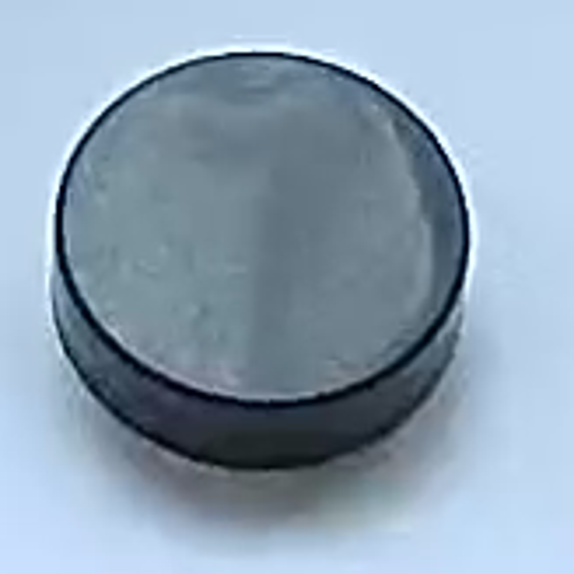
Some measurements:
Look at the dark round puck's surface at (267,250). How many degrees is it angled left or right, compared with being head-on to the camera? right by 3 degrees
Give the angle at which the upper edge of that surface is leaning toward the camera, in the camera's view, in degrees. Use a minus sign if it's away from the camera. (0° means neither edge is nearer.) -26
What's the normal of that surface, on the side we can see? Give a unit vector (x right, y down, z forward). [0.06, -0.43, -0.90]
